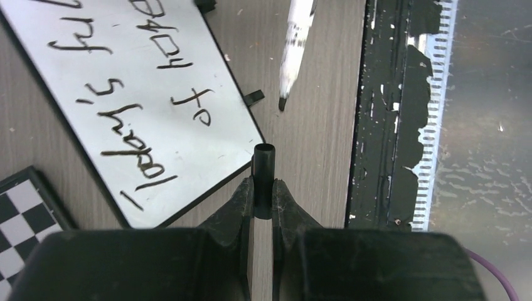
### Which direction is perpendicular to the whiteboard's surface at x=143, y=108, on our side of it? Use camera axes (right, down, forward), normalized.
(0.72, -0.26, -0.64)

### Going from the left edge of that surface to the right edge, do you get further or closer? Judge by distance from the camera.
further

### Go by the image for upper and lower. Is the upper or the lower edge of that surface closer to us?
lower

